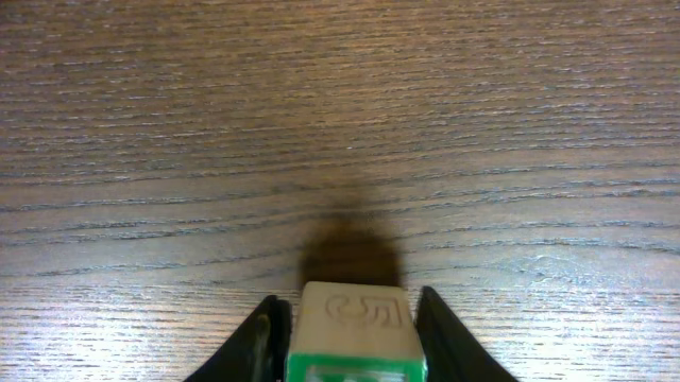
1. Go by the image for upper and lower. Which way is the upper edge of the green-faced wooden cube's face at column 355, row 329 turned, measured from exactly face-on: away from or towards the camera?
away from the camera
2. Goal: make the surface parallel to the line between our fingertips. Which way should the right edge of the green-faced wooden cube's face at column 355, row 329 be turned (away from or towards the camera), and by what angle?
turn it towards the camera by 3 deg
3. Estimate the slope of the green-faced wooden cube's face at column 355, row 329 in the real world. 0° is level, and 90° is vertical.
84 deg
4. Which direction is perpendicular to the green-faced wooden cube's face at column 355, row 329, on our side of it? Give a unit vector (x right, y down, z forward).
x=0.07, y=-0.95, z=-0.30
